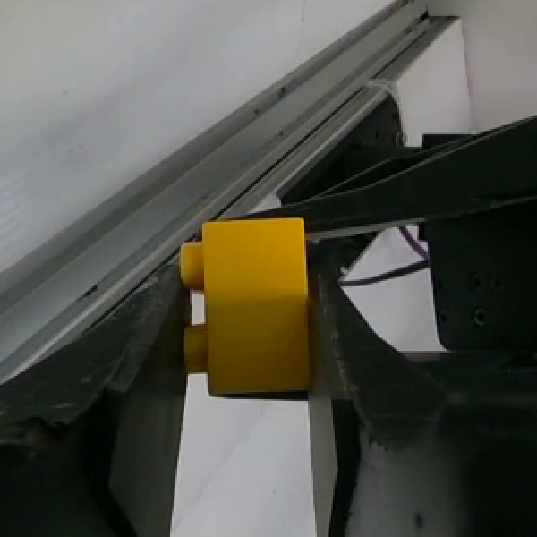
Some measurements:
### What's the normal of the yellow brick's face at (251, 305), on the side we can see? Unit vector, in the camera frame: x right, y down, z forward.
x=0.06, y=0.04, z=-1.00

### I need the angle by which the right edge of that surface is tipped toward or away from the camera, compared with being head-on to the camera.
away by 2°

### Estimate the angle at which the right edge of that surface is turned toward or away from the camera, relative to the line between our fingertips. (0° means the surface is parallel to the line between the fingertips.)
away by 4°

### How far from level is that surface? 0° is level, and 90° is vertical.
53°

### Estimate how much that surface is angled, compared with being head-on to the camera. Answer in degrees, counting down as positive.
5

